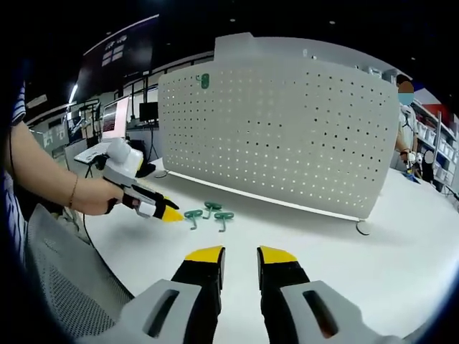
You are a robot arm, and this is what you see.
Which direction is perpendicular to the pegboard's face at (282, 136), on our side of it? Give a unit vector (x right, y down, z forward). [-0.46, 0.36, -0.81]
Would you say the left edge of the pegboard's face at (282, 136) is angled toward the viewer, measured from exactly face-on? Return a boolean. false
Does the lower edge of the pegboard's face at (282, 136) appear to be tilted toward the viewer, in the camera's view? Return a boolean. false
